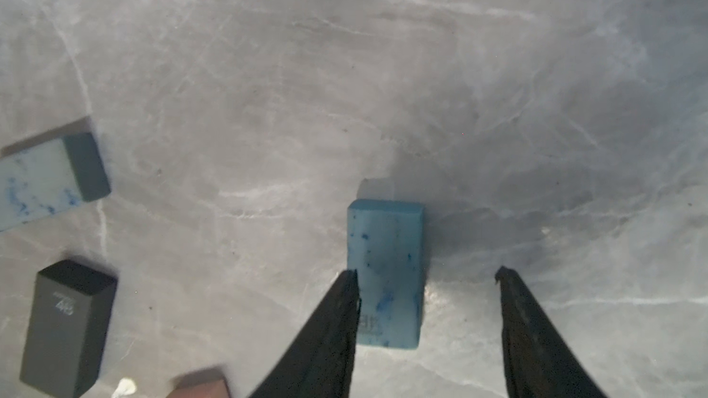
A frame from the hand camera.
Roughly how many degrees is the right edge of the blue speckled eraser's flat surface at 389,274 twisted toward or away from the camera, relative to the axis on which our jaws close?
toward by 3°
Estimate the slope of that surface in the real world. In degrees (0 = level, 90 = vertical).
3°
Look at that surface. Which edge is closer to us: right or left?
right
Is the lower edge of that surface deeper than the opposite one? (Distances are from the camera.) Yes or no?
yes
